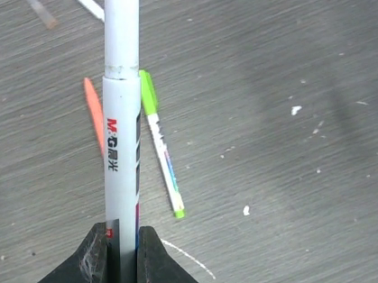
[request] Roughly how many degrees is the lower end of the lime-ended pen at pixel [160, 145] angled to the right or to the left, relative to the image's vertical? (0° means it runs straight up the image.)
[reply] 15° right
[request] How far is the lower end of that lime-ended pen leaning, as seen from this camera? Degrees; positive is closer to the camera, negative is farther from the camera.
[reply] 2
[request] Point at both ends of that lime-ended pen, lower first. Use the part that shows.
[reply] [180, 218] and [140, 70]
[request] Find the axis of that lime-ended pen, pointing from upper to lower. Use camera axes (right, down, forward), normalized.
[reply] x=0.26, y=0.97, z=-0.02
